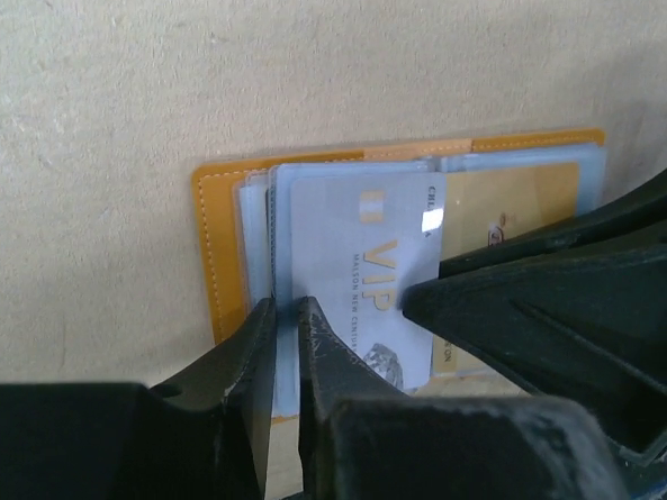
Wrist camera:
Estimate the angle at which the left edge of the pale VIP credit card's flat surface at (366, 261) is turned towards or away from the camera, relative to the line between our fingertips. towards by 14°
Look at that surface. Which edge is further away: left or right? right
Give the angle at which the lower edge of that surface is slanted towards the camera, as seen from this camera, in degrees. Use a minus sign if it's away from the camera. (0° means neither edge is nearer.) -21
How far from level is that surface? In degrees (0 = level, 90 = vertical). 1°
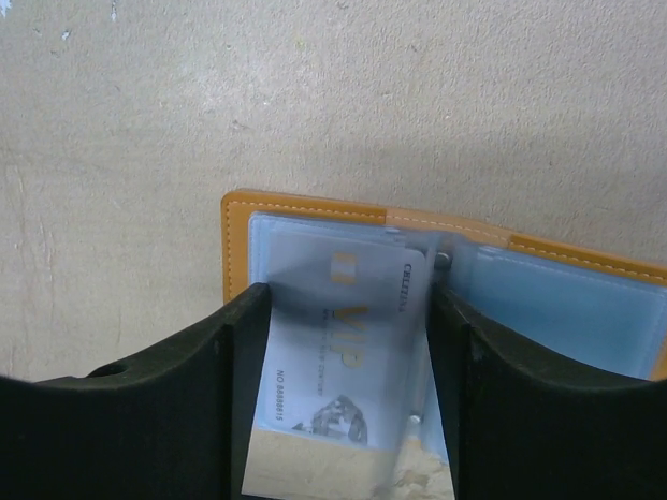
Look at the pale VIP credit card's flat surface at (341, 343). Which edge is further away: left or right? left
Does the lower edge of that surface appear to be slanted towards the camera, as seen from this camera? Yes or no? no
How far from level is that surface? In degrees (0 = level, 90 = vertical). 2°
